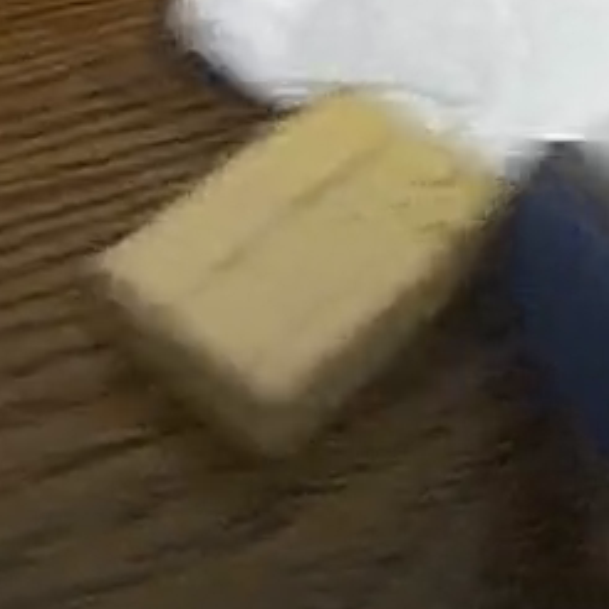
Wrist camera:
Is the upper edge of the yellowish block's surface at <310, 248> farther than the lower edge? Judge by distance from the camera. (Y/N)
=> Y
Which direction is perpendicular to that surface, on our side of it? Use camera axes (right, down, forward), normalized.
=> [0.02, -0.53, -0.85]
